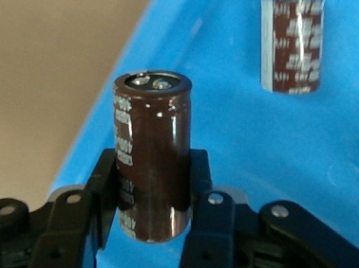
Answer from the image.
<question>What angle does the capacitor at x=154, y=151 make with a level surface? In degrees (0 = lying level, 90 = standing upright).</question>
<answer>3°.</answer>
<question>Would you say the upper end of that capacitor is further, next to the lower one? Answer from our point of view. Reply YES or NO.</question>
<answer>NO</answer>
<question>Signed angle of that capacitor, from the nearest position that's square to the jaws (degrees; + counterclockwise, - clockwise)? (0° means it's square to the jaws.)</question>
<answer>-2</answer>
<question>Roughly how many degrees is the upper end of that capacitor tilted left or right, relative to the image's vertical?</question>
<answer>0°.</answer>
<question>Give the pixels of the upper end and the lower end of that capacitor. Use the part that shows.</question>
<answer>x=154, y=70 and x=155, y=243</answer>
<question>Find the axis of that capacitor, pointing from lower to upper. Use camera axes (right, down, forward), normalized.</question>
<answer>x=0.01, y=-0.89, z=-0.45</answer>
